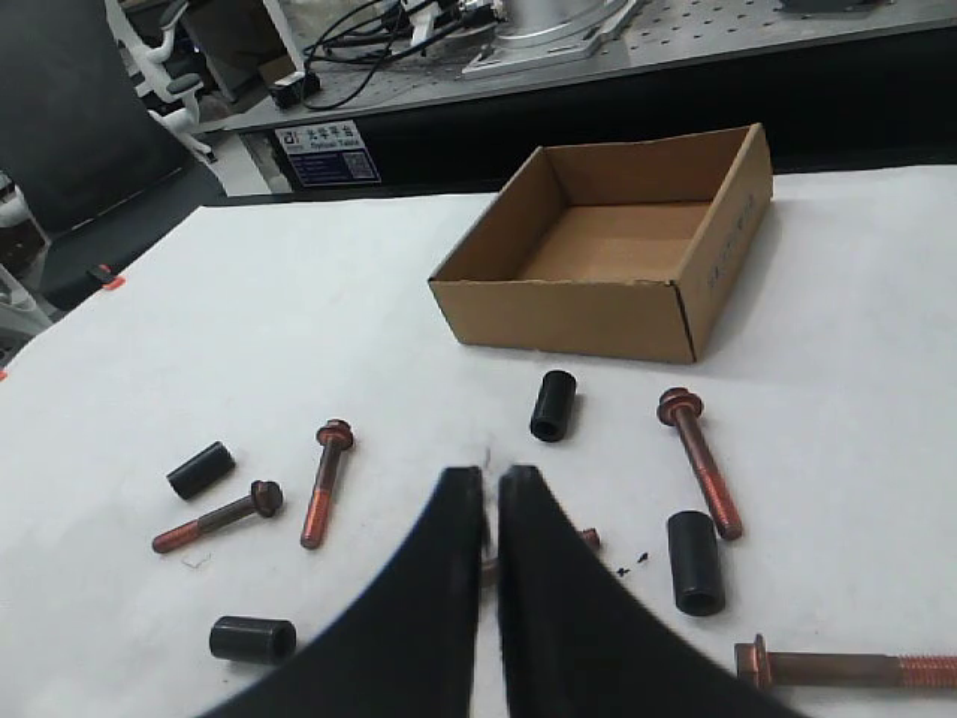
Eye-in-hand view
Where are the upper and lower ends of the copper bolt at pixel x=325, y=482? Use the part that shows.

x=339, y=419 and x=310, y=548

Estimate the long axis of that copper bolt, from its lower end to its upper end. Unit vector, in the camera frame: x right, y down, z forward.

[0.02, -0.68, 0.73]

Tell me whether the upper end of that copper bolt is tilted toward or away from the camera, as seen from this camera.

Away from the camera

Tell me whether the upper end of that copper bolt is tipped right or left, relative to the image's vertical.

Right

